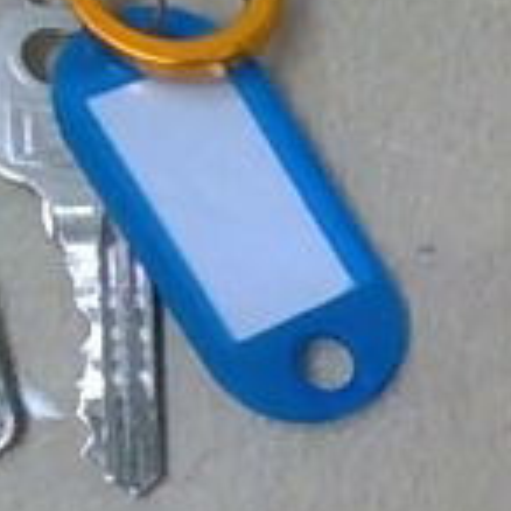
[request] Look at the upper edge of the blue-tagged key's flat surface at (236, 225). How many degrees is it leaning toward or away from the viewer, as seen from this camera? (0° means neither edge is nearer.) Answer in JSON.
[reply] {"direction": "away", "degrees": 19}
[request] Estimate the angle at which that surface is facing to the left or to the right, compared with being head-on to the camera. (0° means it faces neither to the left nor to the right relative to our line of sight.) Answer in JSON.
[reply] {"direction": "left", "degrees": 7}
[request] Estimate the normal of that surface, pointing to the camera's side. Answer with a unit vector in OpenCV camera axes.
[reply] x=-0.10, y=-0.30, z=-0.95
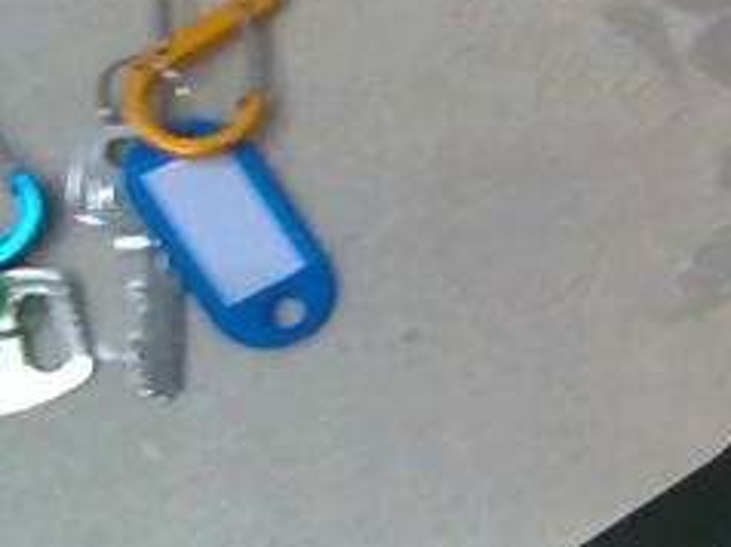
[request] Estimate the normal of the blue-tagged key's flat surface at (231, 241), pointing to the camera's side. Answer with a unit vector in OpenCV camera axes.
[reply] x=-0.09, y=-0.18, z=-0.98
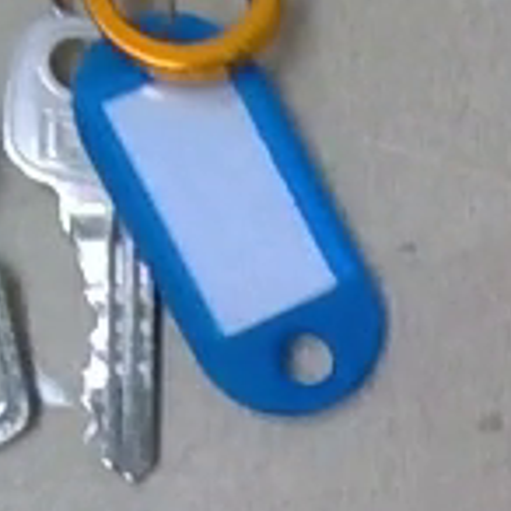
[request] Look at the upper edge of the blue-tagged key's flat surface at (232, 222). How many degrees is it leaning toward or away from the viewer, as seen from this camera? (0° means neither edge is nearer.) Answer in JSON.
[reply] {"direction": "away", "degrees": 18}
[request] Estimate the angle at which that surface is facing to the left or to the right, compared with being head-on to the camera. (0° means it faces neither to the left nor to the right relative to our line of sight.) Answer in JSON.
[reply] {"direction": "left", "degrees": 11}
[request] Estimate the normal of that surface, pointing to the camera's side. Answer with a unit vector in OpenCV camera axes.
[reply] x=-0.16, y=-0.29, z=-0.94
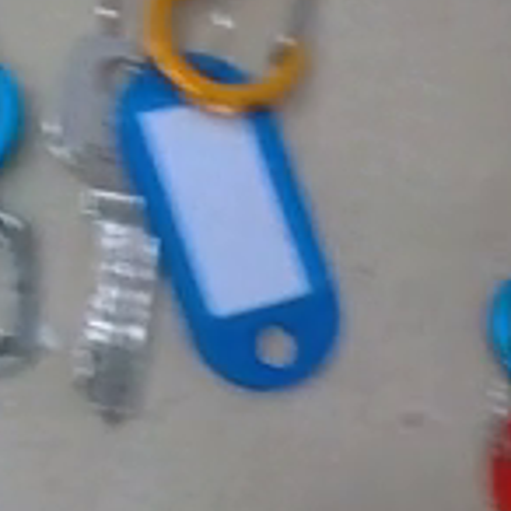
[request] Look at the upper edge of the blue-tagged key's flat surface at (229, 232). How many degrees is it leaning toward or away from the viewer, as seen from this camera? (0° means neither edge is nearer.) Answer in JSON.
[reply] {"direction": "away", "degrees": 17}
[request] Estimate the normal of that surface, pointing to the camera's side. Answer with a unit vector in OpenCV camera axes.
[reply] x=0.19, y=-0.27, z=-0.94
